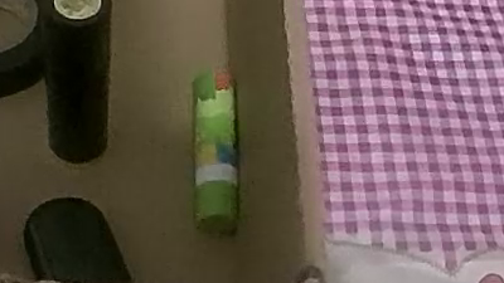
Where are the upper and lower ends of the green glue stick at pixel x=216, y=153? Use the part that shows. x=212, y=72 and x=219, y=234
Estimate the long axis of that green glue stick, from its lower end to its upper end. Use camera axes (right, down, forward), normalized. x=-0.06, y=-0.81, z=0.58
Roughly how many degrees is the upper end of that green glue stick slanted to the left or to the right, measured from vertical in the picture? left by 2°
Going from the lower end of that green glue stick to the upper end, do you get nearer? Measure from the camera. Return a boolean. false
